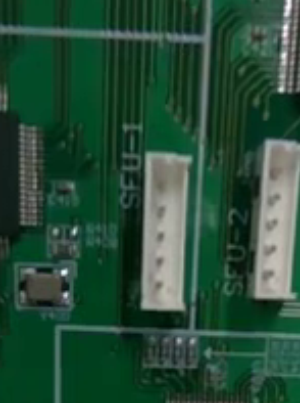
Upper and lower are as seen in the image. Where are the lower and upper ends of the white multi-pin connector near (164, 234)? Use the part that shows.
(160, 310) and (169, 153)
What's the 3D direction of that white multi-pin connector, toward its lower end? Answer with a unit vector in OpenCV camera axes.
(-0.05, 0.97, -0.23)
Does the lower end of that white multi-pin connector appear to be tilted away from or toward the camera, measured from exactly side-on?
Toward the camera.
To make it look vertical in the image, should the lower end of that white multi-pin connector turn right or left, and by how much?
Turn it right by 3 degrees.
